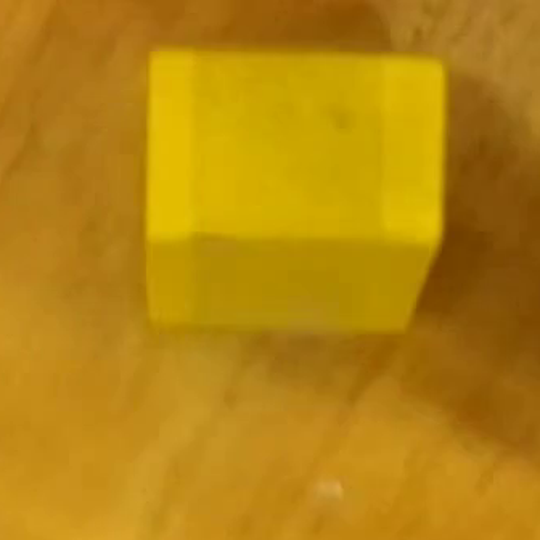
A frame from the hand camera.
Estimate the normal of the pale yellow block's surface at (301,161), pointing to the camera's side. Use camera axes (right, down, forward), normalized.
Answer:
(0.10, -0.24, -0.97)
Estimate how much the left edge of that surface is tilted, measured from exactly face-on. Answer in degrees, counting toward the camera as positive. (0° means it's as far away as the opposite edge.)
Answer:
7
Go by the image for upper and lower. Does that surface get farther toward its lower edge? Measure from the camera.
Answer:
No.
